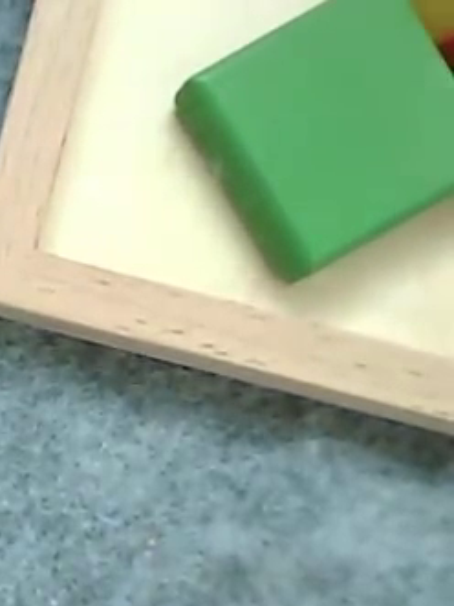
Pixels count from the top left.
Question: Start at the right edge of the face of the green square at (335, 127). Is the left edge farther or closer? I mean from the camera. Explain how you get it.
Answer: Normal (right, down, forward): (0.34, -0.22, -0.91)
Result: Closer

